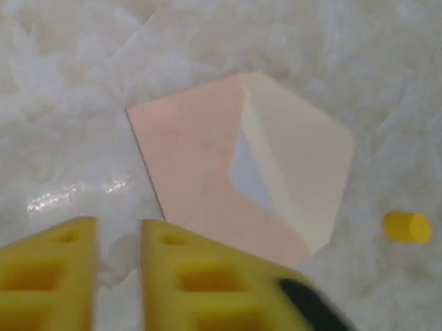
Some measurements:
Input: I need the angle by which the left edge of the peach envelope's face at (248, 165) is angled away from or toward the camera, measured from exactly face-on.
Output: 36 degrees toward
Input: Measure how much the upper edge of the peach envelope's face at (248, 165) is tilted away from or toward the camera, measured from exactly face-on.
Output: 8 degrees away
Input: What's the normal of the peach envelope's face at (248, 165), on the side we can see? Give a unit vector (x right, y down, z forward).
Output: x=0.54, y=-0.10, z=-0.84
